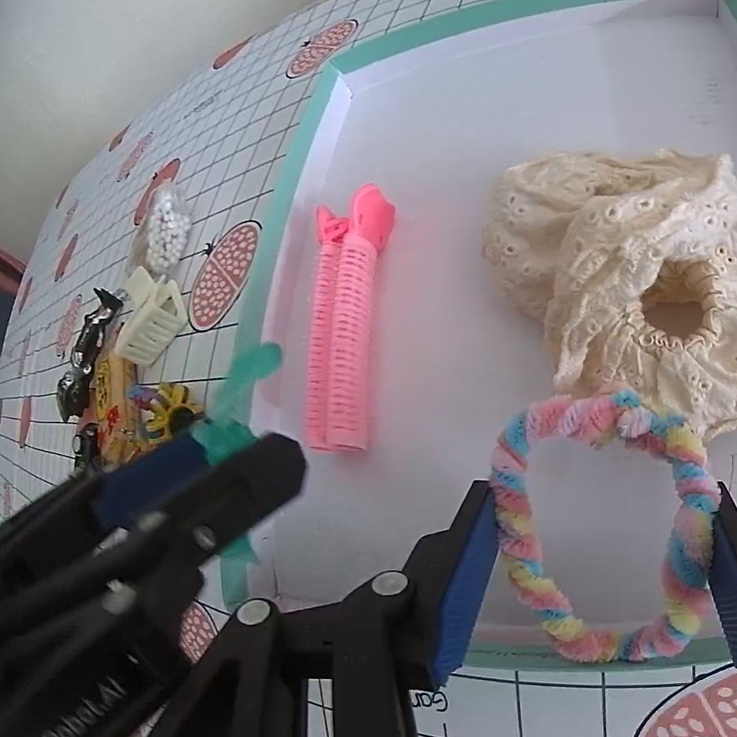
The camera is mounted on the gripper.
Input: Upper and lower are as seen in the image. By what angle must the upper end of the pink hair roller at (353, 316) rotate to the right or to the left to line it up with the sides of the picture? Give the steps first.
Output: Ends: upper (375, 185); lower (344, 449)
Result: Turn it 7° left.
